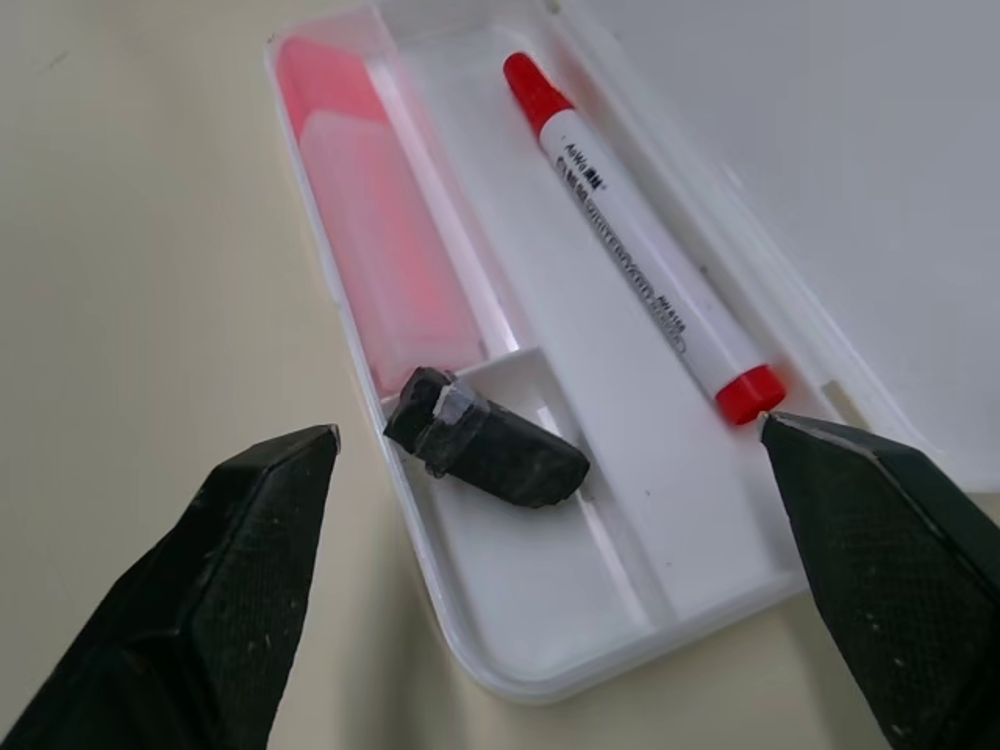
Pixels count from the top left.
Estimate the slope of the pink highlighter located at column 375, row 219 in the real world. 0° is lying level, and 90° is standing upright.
4°
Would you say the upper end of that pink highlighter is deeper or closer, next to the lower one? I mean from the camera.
Deeper
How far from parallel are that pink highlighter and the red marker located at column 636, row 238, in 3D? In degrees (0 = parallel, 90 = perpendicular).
5°
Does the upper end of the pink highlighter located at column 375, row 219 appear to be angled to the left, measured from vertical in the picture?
Yes
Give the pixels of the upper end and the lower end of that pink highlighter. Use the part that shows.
column 310, row 32 and column 430, row 380
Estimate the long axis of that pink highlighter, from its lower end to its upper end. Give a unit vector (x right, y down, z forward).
(-0.34, -0.86, 0.37)
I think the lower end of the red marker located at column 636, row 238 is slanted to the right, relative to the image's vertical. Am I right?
Yes
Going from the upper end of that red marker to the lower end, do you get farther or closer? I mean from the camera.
Closer
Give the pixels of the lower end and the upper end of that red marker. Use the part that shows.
column 758, row 416 and column 509, row 57
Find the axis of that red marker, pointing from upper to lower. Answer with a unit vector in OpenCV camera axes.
(0.41, 0.82, -0.40)
